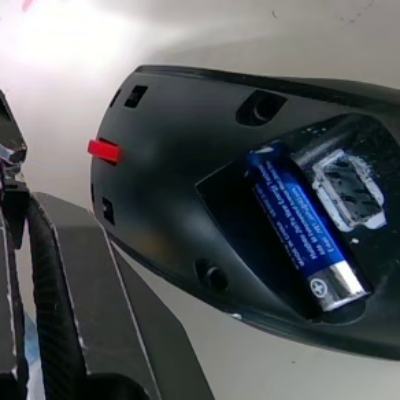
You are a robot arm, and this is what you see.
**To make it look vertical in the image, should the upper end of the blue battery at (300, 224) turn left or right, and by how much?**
turn it right by 30°

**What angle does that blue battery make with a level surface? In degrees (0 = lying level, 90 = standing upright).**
5°

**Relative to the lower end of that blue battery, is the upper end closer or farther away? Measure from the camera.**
farther away

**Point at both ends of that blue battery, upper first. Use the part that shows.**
(258, 149) and (346, 305)

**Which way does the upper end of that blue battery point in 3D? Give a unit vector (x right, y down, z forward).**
x=-0.39, y=-0.88, z=0.27

